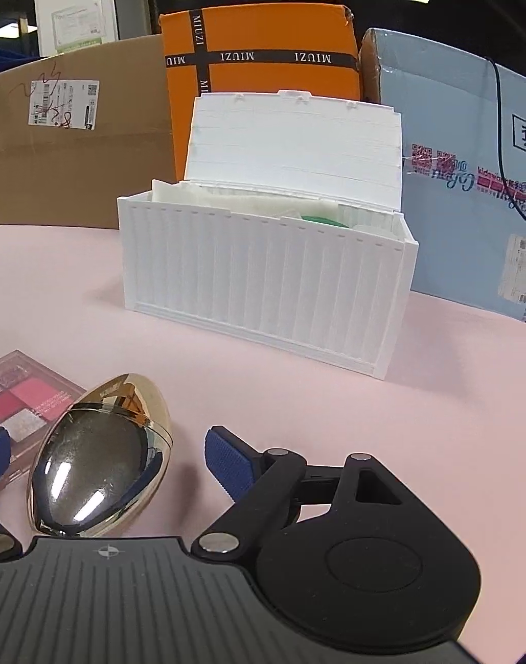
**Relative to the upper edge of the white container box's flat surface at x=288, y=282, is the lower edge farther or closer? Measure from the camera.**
Farther

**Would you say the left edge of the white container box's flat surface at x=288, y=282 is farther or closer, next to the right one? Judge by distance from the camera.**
Farther

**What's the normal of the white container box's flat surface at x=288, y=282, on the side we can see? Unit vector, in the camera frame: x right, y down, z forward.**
(-0.29, 0.43, -0.85)

